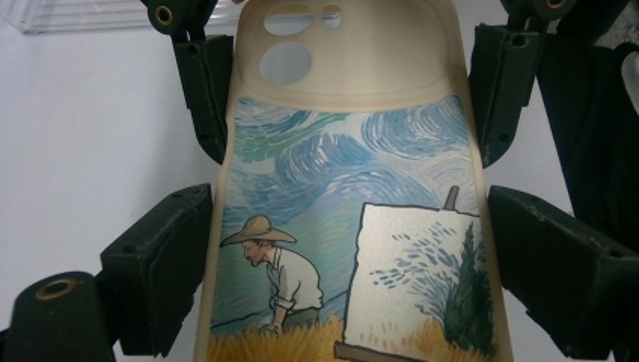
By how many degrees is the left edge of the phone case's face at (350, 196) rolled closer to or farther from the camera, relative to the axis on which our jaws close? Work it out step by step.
Normal (right, down, forward): (0.00, -0.34, -0.94)
Line between the fingertips: (1.00, 0.00, 0.00)
Result: 0°

